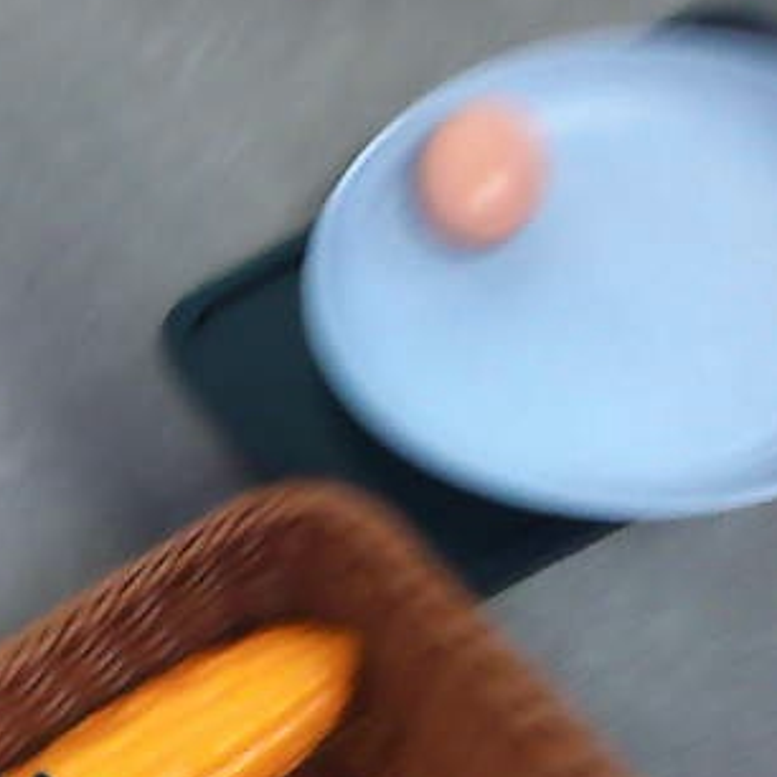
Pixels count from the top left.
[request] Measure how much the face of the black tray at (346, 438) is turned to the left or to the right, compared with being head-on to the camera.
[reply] Left by 3 degrees.
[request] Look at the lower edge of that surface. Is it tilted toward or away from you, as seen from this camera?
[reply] Toward.
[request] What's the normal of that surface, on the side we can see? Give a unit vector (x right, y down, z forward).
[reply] x=-0.02, y=-0.54, z=-0.84
